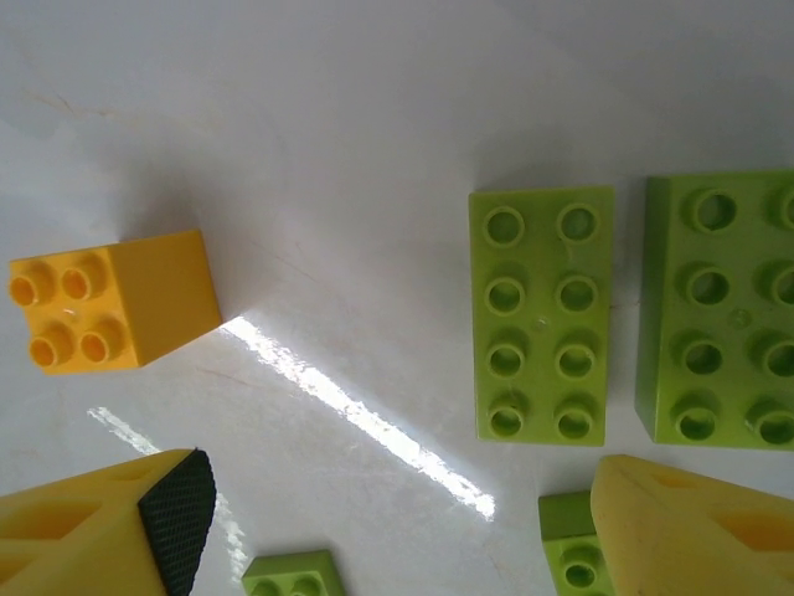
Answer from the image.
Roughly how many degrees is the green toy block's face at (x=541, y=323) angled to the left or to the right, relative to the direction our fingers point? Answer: 13 degrees left
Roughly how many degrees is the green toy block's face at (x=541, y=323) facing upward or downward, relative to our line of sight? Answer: 15 degrees down
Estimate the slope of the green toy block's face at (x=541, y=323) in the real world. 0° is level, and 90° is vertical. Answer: 2 degrees
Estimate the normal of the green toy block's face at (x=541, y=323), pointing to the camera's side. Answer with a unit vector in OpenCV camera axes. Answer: x=-0.22, y=0.21, z=-0.95
